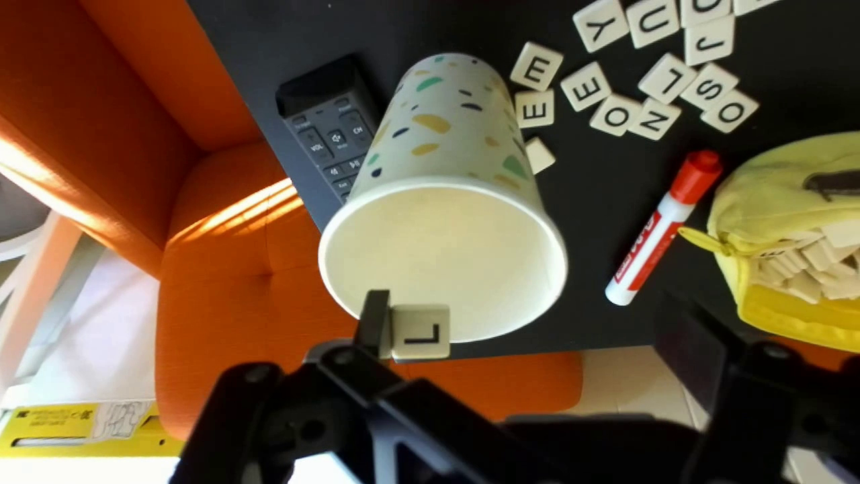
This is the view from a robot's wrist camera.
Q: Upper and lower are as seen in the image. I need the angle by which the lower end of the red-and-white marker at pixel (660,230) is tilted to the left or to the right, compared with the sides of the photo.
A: Left by 34 degrees.
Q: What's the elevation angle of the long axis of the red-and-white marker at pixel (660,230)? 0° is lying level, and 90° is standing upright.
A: 1 degree.
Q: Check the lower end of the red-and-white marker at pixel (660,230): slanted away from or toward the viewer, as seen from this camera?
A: Away.
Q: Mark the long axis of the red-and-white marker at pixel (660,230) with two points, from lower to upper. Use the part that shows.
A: (612,303) and (713,151)
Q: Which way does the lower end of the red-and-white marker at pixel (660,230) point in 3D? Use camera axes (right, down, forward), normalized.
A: x=-0.12, y=0.68, z=0.72
